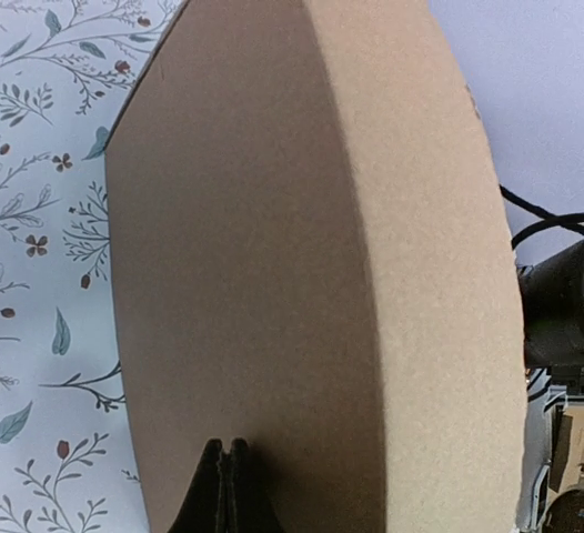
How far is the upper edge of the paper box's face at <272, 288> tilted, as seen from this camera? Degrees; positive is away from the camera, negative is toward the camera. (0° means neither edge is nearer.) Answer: -5
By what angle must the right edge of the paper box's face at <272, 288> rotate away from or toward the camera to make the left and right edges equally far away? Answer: Turn it 54° away from the camera.
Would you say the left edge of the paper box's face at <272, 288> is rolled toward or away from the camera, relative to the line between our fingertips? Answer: Away.
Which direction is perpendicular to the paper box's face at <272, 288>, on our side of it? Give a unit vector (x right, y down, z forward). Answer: (-0.78, 0.03, -0.63)
